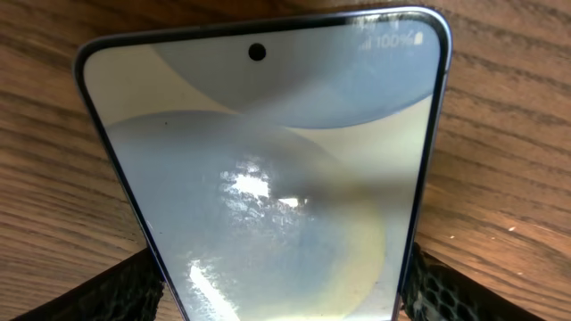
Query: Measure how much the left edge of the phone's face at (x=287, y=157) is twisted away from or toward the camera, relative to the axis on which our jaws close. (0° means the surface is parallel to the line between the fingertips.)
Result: 1° toward
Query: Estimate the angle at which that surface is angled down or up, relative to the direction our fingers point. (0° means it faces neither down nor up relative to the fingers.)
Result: 2° down
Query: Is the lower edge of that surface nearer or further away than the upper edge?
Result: further away
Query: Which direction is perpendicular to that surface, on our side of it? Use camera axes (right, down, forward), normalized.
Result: x=0.01, y=0.47, z=-0.88
